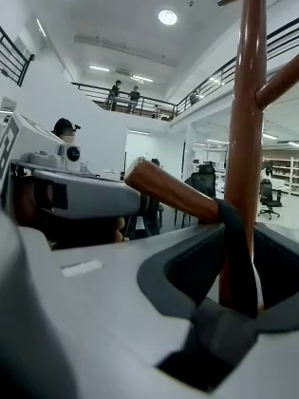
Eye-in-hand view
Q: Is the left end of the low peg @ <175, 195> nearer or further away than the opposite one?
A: Nearer.
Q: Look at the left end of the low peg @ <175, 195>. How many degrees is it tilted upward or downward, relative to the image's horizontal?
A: Up by 29°.
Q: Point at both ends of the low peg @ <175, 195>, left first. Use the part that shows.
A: <129, 167> and <220, 218>
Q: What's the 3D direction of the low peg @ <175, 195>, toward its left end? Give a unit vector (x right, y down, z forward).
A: x=-0.86, y=-0.48, z=-0.16
